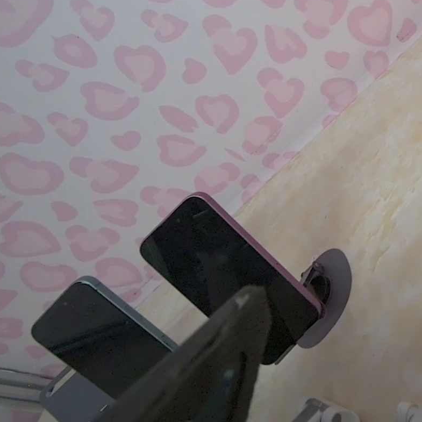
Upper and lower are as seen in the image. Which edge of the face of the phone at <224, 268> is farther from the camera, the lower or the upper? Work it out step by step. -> Normal (right, down, forward): x=-0.43, y=0.38, z=-0.82
Result: Lower.
